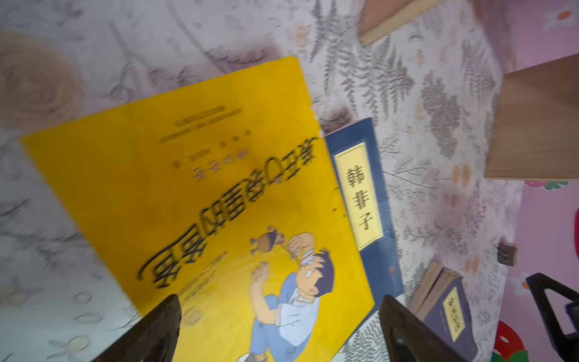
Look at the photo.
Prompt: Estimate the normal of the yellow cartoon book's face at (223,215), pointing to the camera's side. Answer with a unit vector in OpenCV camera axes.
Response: x=0.51, y=0.05, z=-0.86

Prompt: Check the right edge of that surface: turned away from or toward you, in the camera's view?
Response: away from me

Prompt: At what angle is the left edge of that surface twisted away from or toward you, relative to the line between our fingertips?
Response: toward me by 28 deg

